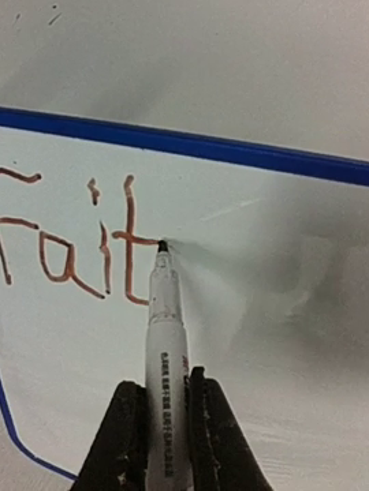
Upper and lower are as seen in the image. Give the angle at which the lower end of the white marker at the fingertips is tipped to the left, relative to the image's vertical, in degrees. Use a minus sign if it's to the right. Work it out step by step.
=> Ends: lower (x=169, y=490); upper (x=164, y=242)
Result: -1
